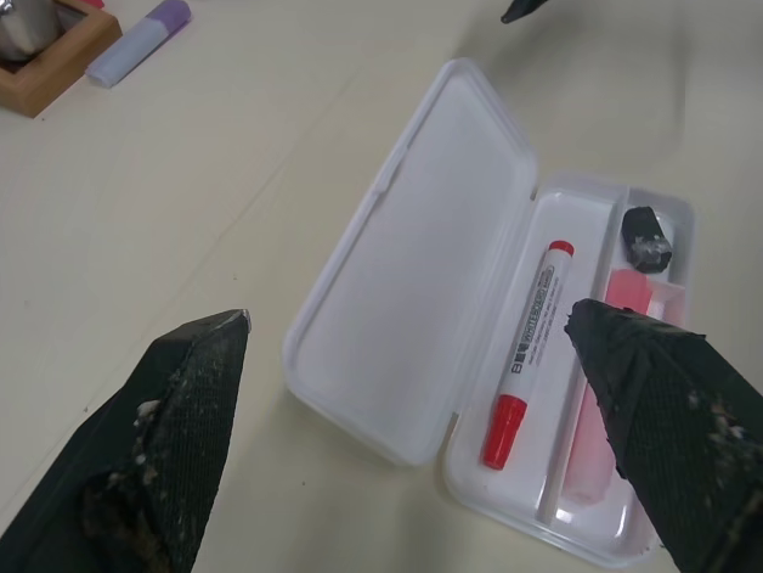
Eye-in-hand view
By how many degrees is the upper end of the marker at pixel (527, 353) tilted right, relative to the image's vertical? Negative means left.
18

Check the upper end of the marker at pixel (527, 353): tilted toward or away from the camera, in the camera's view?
away

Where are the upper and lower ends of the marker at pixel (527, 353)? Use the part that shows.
(563, 240) and (490, 467)

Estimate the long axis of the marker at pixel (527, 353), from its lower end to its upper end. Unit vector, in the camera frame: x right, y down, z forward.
(0.41, -0.79, 0.46)

